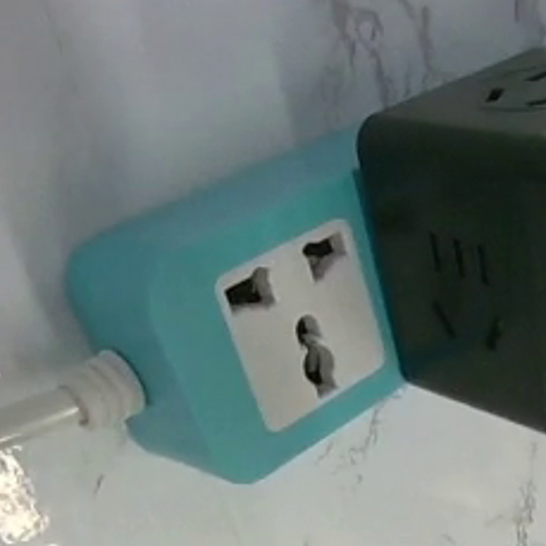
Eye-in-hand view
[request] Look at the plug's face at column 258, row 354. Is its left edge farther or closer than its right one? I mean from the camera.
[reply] closer
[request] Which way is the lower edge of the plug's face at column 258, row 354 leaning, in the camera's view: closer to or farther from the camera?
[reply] farther
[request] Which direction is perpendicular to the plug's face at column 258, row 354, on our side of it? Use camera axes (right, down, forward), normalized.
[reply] (0.57, 0.08, -0.82)
